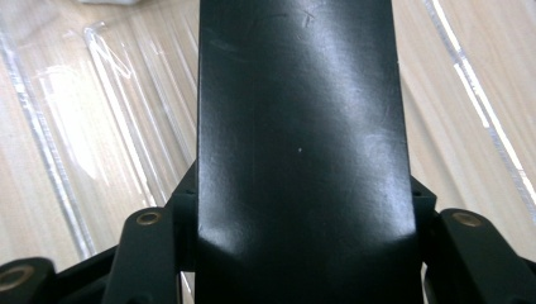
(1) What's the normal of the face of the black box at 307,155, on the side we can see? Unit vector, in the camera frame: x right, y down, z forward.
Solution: (0.03, -0.14, -0.99)
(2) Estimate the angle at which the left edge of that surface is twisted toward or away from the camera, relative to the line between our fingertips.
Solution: 1 degree toward the camera
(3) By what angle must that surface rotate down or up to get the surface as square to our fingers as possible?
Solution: turn it 26 degrees down
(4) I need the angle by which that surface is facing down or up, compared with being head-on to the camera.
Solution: 8 degrees up
